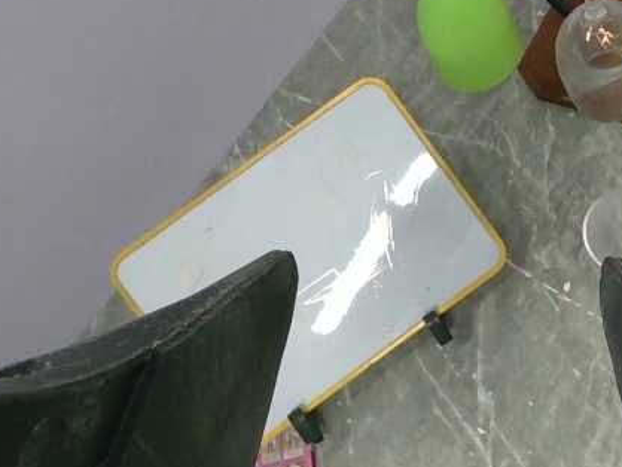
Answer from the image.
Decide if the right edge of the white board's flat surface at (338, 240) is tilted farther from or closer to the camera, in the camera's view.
Closer
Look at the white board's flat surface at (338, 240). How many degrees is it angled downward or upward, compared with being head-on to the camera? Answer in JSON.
{"direction": "down", "degrees": 5}
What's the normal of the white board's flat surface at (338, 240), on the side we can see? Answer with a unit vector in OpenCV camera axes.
(-0.18, 0.07, -0.98)
